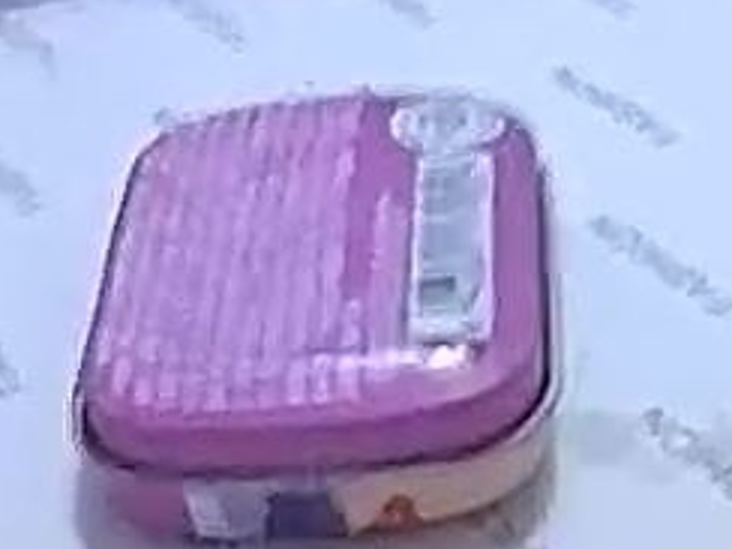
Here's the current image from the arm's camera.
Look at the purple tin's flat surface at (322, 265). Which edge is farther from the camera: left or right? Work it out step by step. Normal (right, down, forward): (-0.10, -0.78, -0.62)
Result: Left
